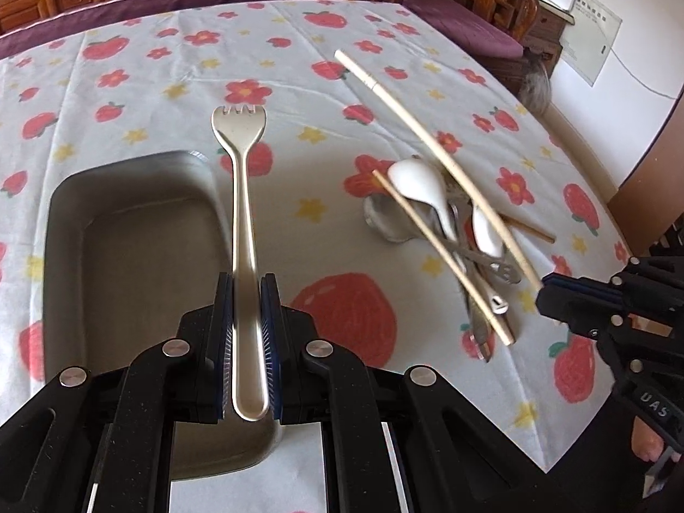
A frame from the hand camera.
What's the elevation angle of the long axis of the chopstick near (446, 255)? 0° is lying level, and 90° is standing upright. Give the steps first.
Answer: Ends: upper (373, 170); lower (509, 346)
Axis, lower to upper (right, down, forward): [-0.57, -0.78, 0.27]
Up: [0.23, -0.47, -0.85]
Result: 0 degrees
